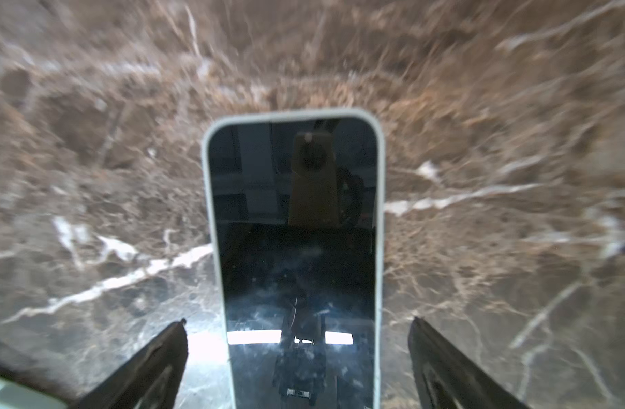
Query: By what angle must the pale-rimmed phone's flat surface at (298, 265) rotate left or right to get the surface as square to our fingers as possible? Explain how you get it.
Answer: Normal (right, down, forward): [0.00, 0.19, -0.98]
Fingers: [-0.07, -0.46, 0.89]
Result: Turn it right by 4 degrees.
